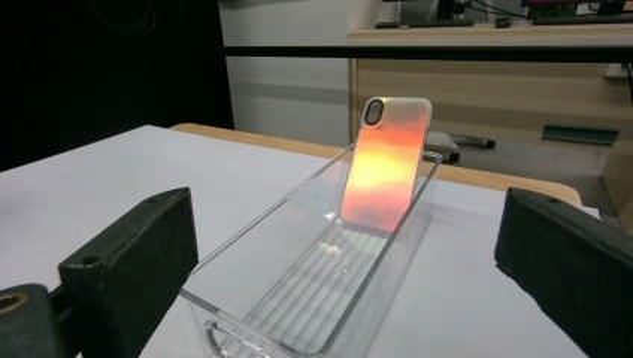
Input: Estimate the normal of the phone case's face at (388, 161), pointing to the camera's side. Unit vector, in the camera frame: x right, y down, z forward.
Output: x=-0.41, y=-0.21, z=-0.89
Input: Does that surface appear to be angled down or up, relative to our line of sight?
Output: up
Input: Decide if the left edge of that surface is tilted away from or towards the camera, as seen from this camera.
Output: away from the camera
